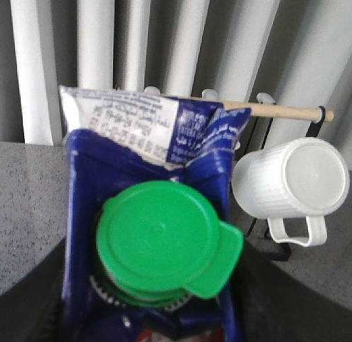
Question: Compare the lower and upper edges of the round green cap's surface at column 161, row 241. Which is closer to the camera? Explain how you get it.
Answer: Normal (right, down, forward): [0.03, -0.39, -0.92]
Result: The lower edge

